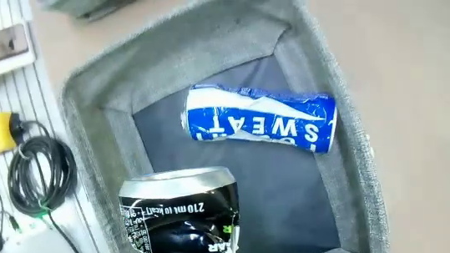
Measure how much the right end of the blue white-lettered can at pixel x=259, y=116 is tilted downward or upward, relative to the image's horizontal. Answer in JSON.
{"direction": "down", "degrees": 6}

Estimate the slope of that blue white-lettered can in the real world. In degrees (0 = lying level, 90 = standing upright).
1 degree.

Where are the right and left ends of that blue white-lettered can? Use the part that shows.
x=335, y=127 and x=182, y=110

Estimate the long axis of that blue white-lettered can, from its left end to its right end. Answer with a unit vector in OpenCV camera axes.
[0.99, 0.08, -0.13]

